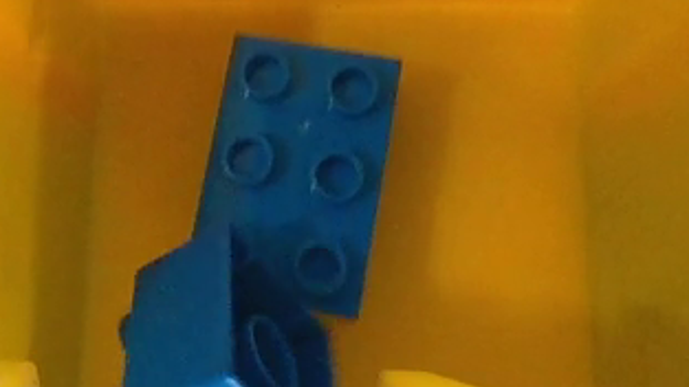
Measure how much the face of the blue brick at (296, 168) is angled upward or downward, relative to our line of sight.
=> 9° upward
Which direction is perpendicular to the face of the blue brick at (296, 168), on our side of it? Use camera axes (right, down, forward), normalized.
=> x=0.03, y=-0.12, z=-0.99
